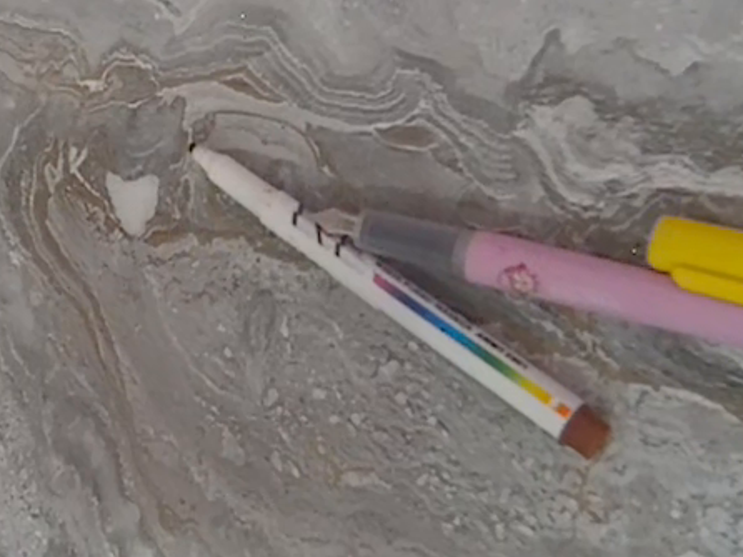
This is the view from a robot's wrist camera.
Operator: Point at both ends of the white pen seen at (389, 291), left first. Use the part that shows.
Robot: (190, 150) and (605, 445)
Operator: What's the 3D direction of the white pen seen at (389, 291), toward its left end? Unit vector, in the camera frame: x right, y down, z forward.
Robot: (-0.76, -0.52, 0.40)
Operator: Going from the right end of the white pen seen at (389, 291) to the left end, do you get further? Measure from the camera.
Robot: yes
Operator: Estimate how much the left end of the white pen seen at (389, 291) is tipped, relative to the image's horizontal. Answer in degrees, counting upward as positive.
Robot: 35
